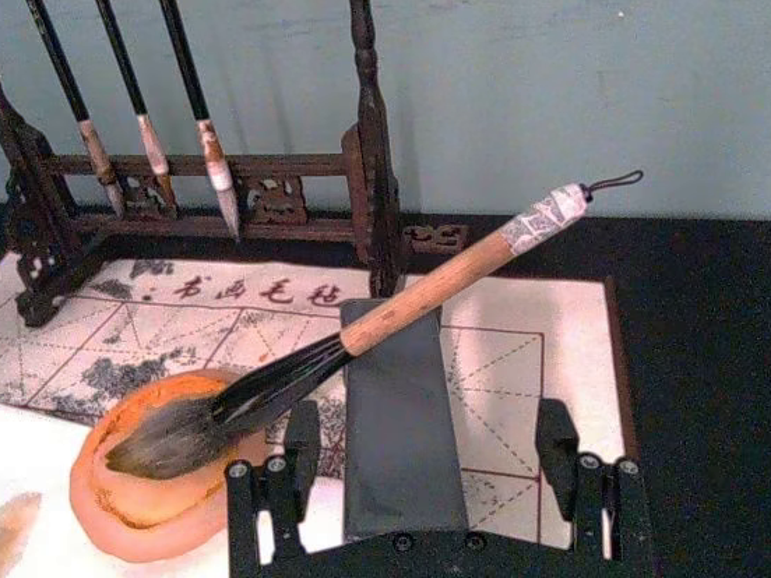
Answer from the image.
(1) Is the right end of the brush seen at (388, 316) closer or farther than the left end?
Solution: Closer
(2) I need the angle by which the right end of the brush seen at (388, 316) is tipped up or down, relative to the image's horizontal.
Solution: 32° up
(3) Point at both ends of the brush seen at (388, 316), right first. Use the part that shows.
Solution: (635, 162) and (117, 485)
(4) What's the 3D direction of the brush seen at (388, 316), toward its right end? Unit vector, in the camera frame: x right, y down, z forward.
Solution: [0.77, -0.50, -0.39]
